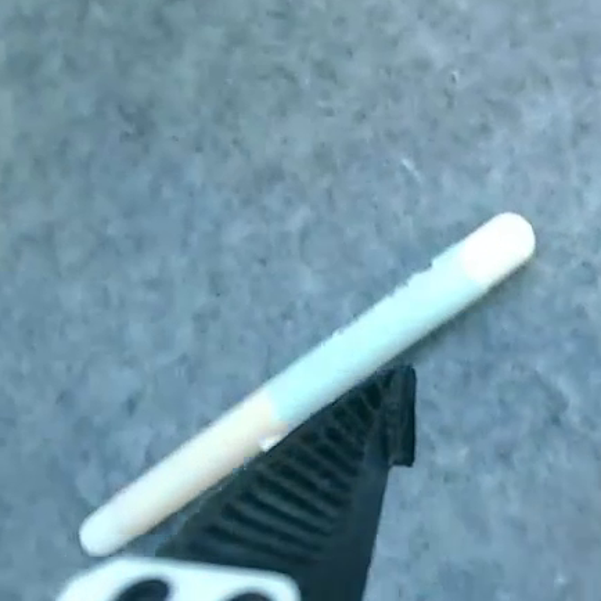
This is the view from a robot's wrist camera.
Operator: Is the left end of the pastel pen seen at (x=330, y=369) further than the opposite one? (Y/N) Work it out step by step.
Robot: Ends: left (x=83, y=548); right (x=530, y=225)
Axis, right to left (right, down, forward): x=-0.70, y=0.55, z=0.46
Result: Y
